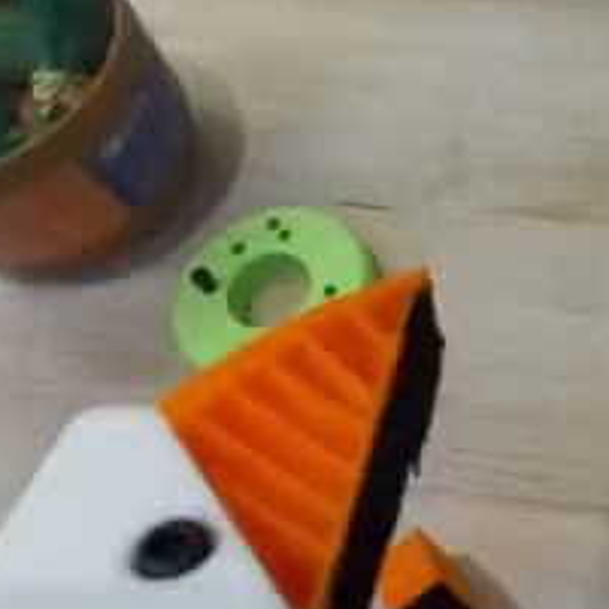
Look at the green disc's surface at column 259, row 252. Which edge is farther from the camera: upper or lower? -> Upper
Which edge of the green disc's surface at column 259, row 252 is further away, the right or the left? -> Left
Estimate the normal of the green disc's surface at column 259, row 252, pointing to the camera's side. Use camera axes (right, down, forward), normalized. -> x=-0.37, y=-0.45, z=-0.82
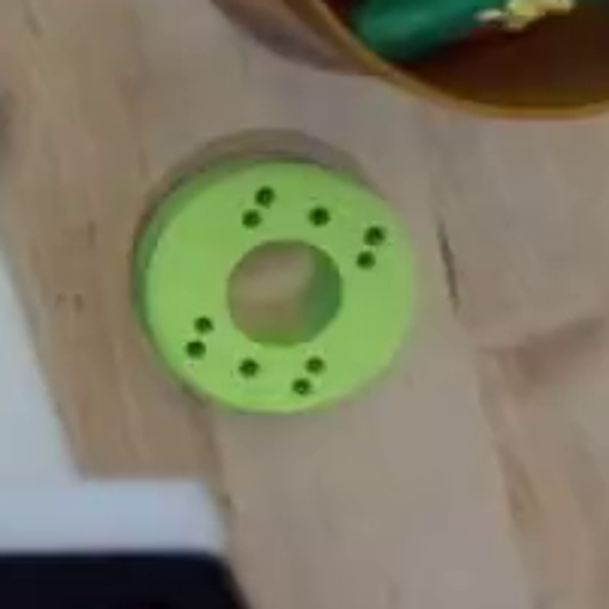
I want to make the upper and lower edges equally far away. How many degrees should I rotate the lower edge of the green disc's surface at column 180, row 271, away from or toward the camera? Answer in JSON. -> {"turn": "toward", "degrees": 19}
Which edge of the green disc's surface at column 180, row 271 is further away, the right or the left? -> Right
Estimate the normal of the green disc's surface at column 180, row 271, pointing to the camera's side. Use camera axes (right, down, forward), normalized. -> x=0.38, y=0.32, z=-0.87
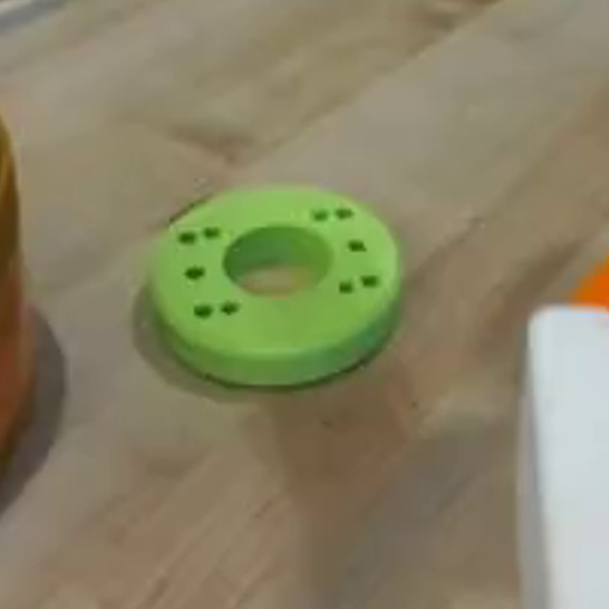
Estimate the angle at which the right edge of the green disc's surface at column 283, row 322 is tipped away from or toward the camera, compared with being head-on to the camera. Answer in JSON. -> {"direction": "toward", "degrees": 3}
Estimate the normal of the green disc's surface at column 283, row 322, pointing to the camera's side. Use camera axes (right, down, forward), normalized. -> x=-0.02, y=-0.70, z=-0.71
